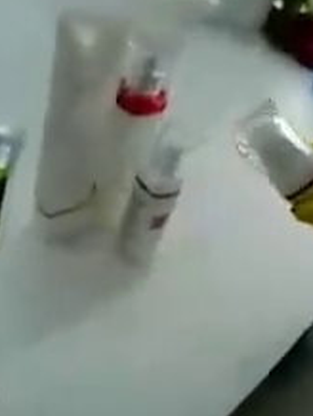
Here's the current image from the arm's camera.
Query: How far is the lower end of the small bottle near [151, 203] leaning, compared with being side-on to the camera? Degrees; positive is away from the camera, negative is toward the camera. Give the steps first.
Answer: Ends: lower [131, 262]; upper [170, 144]
Axis, upper to lower (right, down, forward): (-0.26, 0.74, 0.63)
Result: 40
